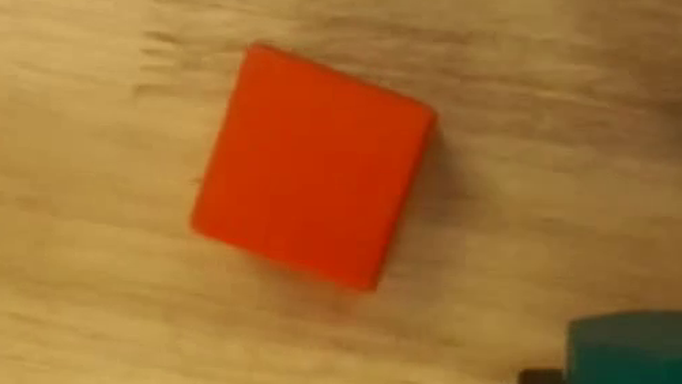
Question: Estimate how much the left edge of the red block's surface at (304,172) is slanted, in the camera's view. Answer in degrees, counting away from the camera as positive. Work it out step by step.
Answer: Normal (right, down, forward): x=-0.13, y=0.01, z=-0.99
Result: 9

